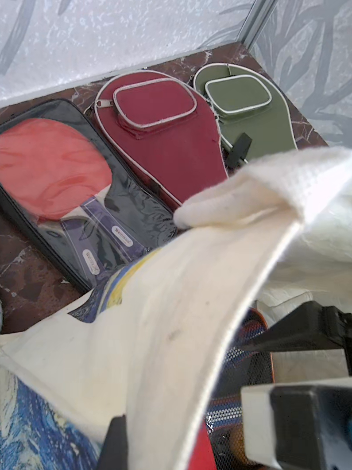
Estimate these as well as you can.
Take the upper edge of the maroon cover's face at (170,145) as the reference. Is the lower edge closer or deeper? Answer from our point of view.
closer
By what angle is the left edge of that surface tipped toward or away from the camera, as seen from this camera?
18 degrees toward
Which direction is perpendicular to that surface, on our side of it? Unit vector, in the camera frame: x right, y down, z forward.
x=0.27, y=-0.39, z=-0.88
